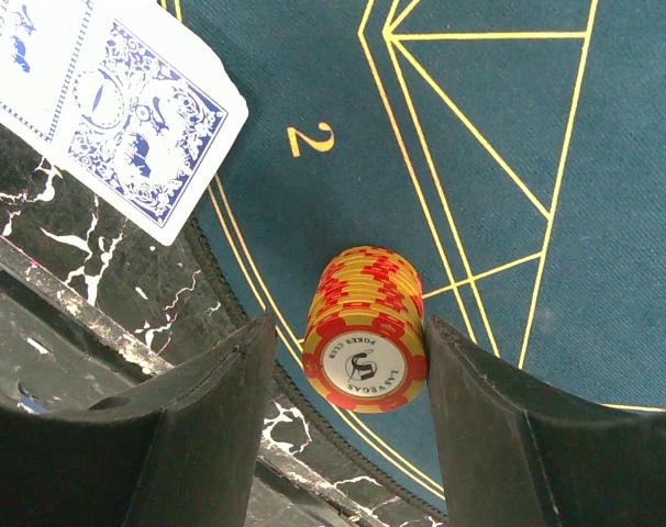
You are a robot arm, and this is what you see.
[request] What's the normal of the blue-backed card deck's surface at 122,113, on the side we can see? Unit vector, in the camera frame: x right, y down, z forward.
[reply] [-0.24, 0.44, -0.86]
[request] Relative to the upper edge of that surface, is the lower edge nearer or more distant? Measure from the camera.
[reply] More distant.
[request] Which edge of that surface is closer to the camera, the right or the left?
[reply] Right.
